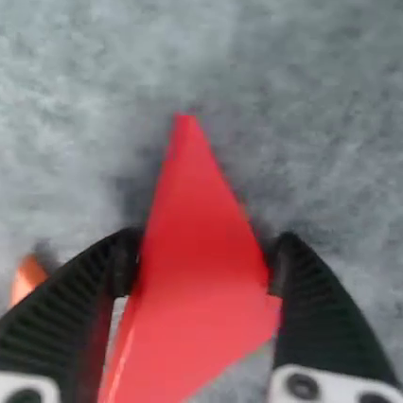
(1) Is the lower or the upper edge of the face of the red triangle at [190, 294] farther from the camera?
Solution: Lower
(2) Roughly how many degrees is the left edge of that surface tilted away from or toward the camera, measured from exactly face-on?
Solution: 6° toward
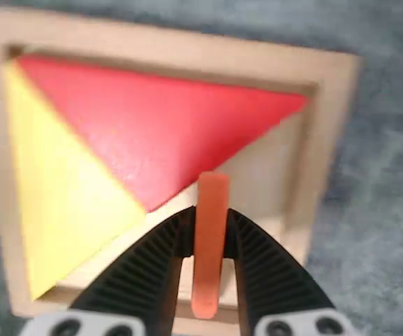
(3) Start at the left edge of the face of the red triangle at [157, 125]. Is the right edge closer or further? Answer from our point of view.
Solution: Closer
